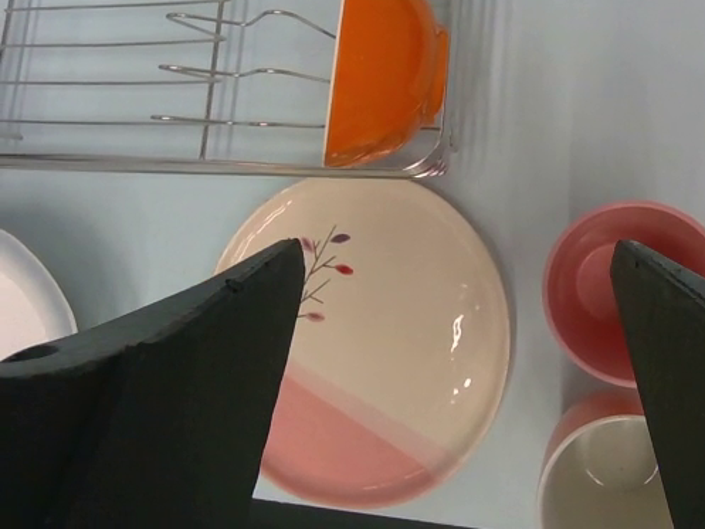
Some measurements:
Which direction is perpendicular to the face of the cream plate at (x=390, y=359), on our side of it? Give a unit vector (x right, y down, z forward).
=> (-0.37, -0.02, -0.93)
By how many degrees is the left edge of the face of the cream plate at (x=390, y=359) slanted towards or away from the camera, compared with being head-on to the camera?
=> 18 degrees away from the camera
